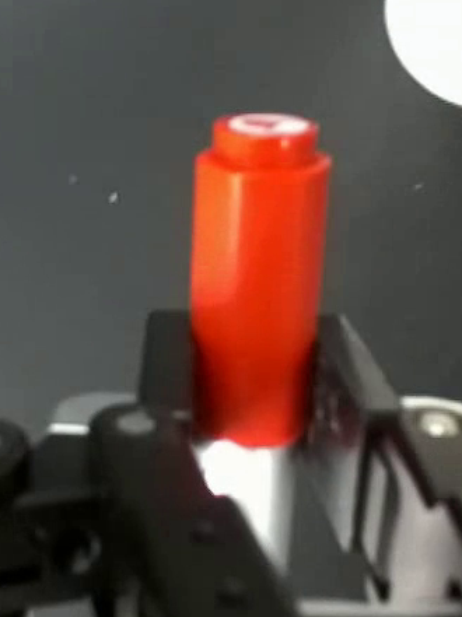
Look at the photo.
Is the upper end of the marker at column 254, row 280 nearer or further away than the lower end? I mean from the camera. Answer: Nearer
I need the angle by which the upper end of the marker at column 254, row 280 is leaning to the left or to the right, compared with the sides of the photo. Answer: Right by 1 degree
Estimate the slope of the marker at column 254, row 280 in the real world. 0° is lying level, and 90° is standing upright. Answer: 23 degrees
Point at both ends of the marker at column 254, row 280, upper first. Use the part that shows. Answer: column 258, row 113 and column 250, row 447
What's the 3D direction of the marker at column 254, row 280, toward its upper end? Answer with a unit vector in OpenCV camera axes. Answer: x=0.02, y=-0.95, z=-0.30
